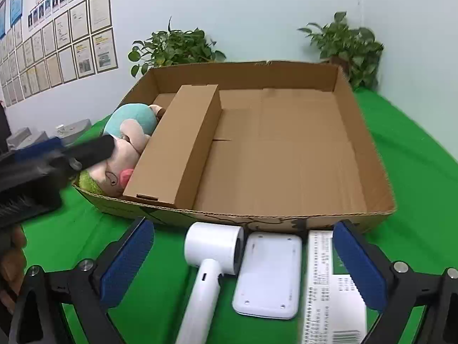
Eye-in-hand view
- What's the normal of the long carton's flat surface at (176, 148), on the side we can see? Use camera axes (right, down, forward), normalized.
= (-0.08, -0.59, -0.80)
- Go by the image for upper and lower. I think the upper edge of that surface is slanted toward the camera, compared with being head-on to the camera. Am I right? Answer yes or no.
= No
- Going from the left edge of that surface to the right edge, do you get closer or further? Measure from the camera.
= Closer
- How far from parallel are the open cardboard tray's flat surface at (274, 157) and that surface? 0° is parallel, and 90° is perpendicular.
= 2°
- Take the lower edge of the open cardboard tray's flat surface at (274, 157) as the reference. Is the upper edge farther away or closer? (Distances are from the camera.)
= Farther away
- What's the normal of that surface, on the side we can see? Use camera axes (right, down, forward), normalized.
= (-0.12, -0.59, -0.80)
